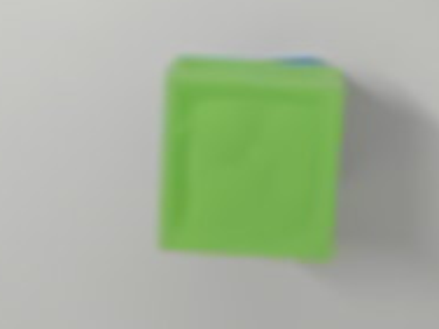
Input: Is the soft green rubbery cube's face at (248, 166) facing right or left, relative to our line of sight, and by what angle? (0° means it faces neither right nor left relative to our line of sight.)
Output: 4 degrees left
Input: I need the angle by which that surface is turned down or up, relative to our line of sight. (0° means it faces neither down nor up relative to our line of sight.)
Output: 7 degrees down
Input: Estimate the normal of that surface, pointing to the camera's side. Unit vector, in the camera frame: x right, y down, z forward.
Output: [-0.09, 0.12, -0.99]
